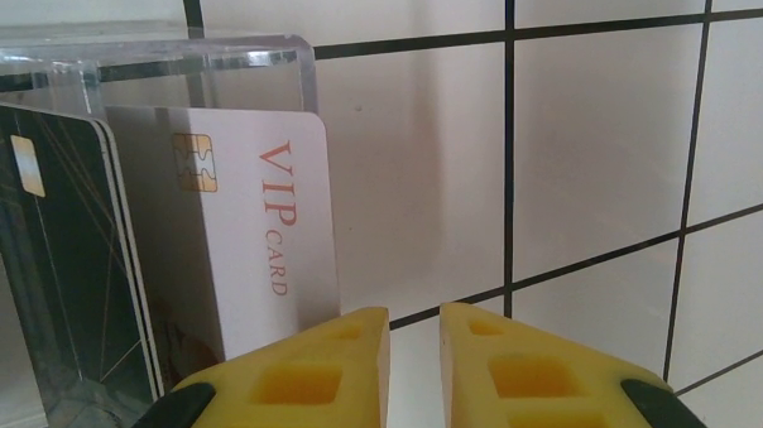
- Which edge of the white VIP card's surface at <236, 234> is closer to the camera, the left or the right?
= right
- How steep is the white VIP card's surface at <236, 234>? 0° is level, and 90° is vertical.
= 36°
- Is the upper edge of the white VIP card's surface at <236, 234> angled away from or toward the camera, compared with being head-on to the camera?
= toward
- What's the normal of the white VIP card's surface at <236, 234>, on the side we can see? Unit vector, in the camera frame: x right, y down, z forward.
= x=-0.25, y=0.39, z=-0.88
